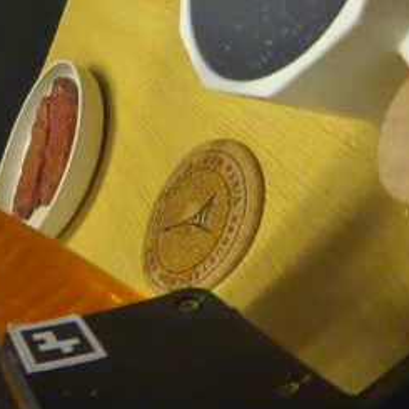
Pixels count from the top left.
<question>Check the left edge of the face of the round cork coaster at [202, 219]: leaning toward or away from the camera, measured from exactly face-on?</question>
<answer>away from the camera</answer>
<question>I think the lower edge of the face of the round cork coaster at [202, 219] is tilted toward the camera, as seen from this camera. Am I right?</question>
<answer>yep</answer>
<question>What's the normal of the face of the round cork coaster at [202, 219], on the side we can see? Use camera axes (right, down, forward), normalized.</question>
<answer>(-0.77, -0.17, -0.62)</answer>
